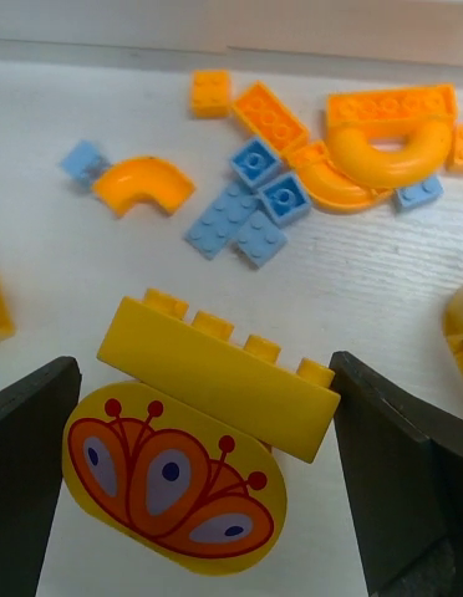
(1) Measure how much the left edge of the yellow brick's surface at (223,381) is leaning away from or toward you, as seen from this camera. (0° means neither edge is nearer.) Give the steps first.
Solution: Normal (right, down, forward): [-0.12, -0.08, -0.99]
Result: 8° away from me
